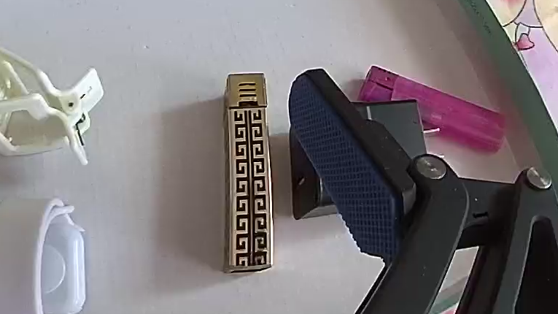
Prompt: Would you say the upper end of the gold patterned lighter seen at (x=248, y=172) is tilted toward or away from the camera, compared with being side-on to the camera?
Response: Away

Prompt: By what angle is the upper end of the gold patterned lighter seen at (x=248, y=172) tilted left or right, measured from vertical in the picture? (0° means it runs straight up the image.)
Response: 2° left

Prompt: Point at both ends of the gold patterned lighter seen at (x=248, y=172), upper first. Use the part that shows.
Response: (x=243, y=72) and (x=248, y=271)

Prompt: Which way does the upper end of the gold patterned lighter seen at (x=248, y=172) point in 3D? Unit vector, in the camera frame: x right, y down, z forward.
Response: (-0.10, -0.95, 0.29)

